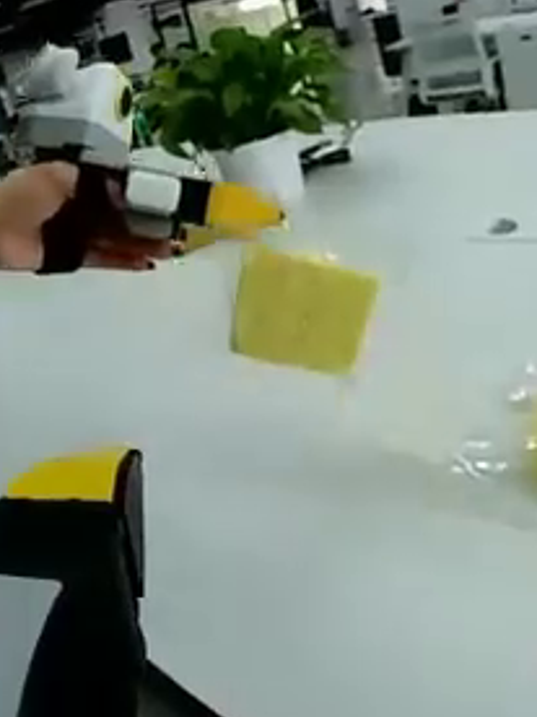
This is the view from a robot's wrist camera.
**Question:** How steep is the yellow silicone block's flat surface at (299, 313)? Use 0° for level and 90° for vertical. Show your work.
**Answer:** Normal (right, down, forward): [-0.07, 0.33, -0.94]
Up: [-0.30, -0.79, -0.54]
Result: 75°.

